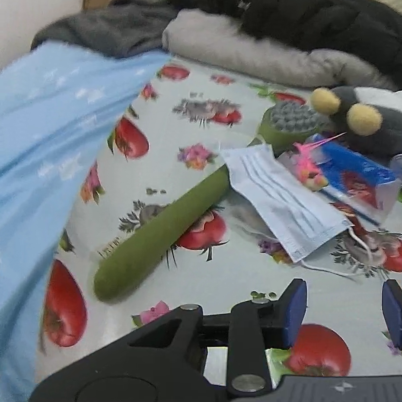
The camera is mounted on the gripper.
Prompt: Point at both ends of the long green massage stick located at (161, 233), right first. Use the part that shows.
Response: (230, 171) and (98, 298)

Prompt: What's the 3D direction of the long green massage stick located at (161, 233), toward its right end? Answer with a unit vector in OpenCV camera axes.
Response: (0.60, -0.52, 0.61)

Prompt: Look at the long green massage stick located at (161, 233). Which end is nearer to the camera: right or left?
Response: Left.

